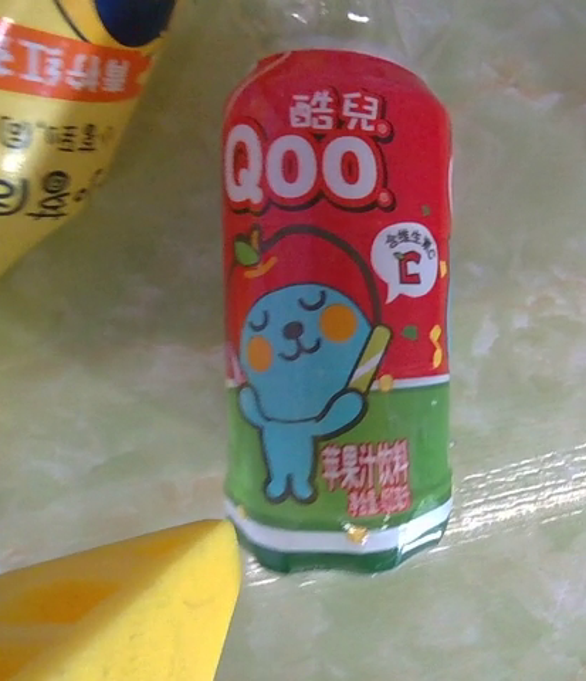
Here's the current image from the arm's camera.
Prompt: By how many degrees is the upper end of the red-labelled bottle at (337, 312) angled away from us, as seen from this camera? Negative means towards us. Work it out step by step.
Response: Ends: upper (339, 39); lower (337, 573)
Axis, lower to upper (right, down, forward): x=0.00, y=-1.00, z=-0.06
Result: -1

